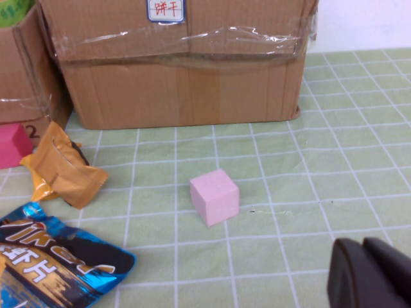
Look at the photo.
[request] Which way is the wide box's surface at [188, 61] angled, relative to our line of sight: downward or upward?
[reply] Downward
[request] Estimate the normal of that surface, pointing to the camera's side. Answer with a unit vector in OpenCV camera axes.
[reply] x=0.04, y=0.69, z=-0.73
